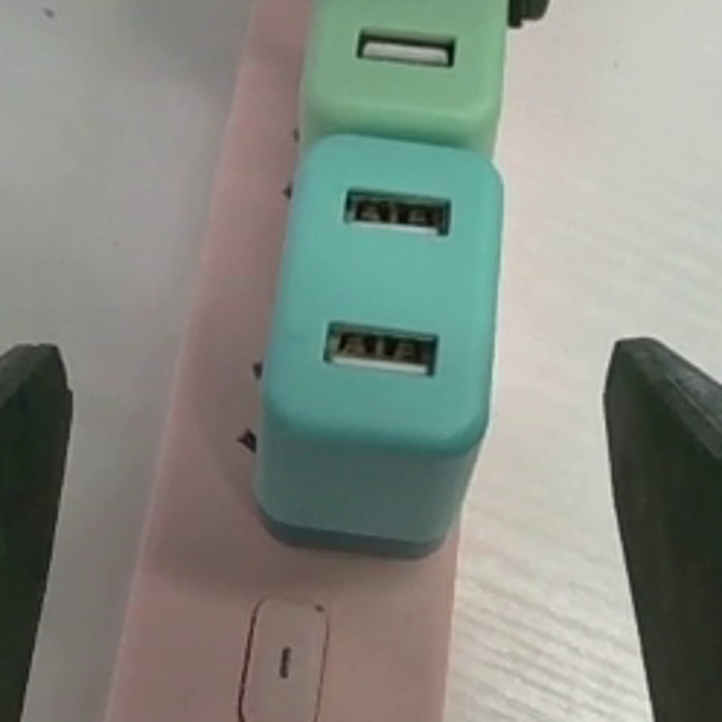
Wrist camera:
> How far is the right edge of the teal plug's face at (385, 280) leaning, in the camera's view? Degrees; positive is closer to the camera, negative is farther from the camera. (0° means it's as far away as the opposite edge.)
-4
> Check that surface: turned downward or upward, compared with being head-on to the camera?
up
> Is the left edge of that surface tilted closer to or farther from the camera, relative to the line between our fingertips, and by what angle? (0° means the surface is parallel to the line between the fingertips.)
closer by 2°
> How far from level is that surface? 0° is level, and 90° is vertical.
4°
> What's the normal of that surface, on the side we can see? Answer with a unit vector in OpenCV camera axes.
[0.04, -0.39, -0.92]
